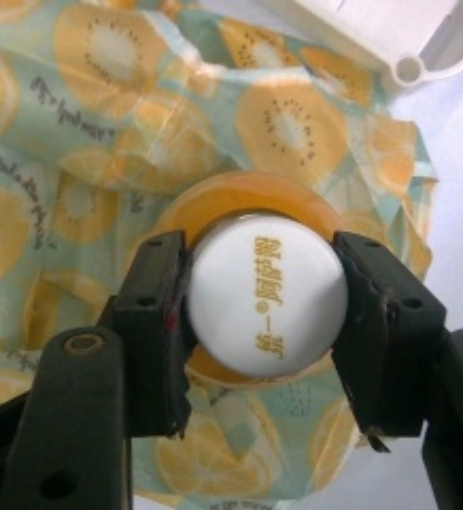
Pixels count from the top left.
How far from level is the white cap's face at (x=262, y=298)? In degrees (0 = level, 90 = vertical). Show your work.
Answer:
Normal (right, down, forward): [0.01, 0.02, -1.00]
Up: [0.03, 0.04, -1.00]
Result: 1°
